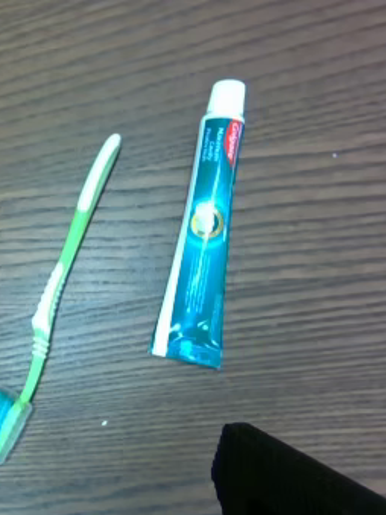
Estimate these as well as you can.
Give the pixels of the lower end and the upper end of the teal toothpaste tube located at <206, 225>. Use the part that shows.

<183, 361> and <230, 79>

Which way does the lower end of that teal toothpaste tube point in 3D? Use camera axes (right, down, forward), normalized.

(-0.15, 0.98, -0.16)

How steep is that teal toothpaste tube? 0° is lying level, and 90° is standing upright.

4°

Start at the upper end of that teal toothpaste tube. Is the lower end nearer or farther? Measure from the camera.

nearer

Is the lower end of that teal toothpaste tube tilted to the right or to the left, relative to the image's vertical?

to the left

